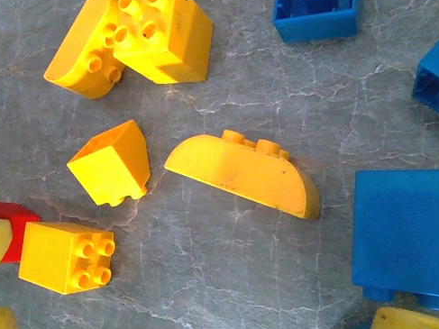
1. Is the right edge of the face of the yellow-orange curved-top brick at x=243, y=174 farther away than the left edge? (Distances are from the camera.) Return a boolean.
False
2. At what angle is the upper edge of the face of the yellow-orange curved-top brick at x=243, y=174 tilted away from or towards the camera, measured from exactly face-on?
Away by 8°.
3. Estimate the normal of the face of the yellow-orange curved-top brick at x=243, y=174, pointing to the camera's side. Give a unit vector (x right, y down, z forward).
[-0.41, -0.16, -0.90]
